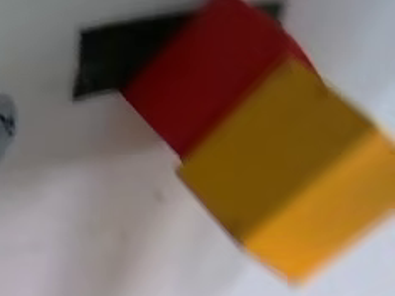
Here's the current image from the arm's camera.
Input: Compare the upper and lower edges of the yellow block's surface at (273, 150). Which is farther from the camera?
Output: upper
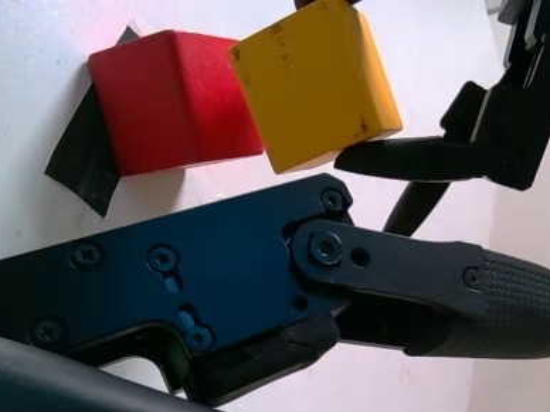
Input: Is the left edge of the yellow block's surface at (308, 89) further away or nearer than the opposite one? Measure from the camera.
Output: further away
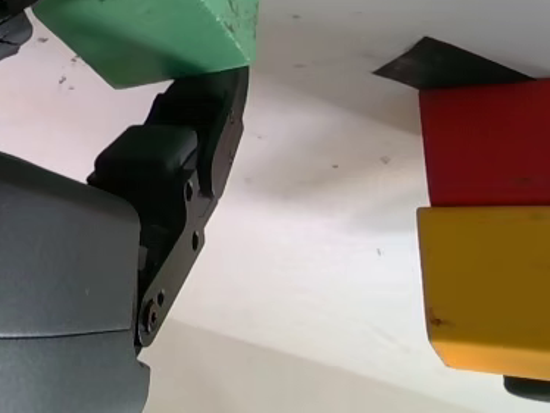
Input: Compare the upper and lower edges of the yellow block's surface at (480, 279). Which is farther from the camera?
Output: upper
